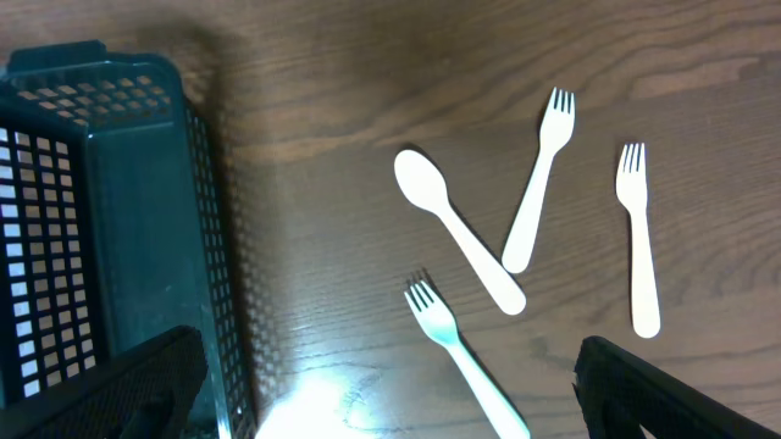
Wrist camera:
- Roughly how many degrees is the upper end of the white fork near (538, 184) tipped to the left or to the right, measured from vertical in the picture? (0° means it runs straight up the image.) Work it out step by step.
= Ends: upper (568, 90); lower (510, 272)
Result: Right by 18°.
